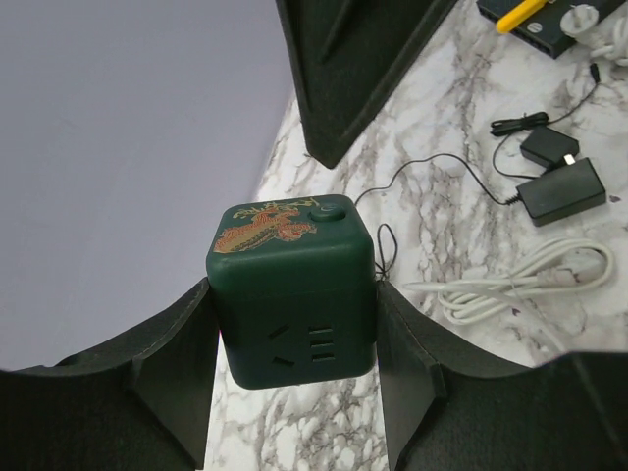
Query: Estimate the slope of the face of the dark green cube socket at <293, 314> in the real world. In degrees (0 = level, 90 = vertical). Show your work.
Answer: Normal (right, down, forward): x=0.07, y=0.39, z=-0.92
Up: x=-0.60, y=-0.35, z=-0.72
Result: 61°
